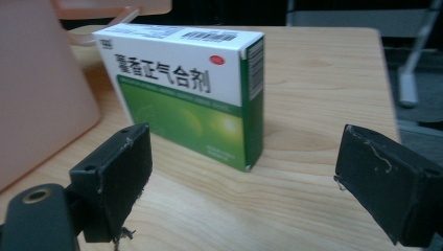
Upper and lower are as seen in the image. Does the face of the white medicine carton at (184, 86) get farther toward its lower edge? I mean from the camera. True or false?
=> True
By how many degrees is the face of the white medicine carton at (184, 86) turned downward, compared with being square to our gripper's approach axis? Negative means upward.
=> 22
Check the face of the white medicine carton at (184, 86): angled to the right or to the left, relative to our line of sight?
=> Left
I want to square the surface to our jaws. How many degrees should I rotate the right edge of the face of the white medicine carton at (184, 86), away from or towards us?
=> Turn it away from us by 33 degrees
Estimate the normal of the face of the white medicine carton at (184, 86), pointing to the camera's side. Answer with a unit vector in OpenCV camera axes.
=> x=-0.54, y=0.54, z=-0.65
